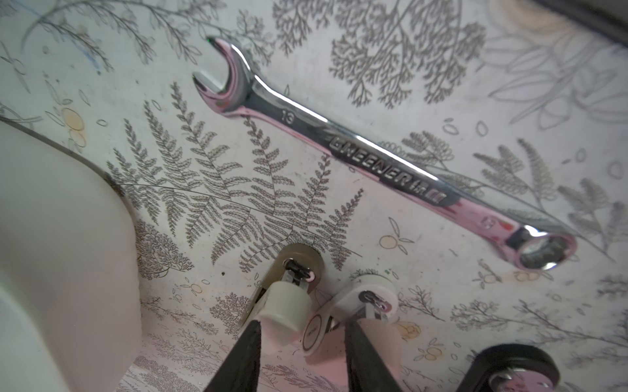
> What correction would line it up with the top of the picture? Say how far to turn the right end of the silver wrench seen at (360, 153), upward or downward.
Turn it 29° upward
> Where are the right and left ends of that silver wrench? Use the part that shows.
(563, 264) and (195, 64)
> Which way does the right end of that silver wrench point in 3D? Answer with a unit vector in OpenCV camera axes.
[0.89, 0.45, 0.02]
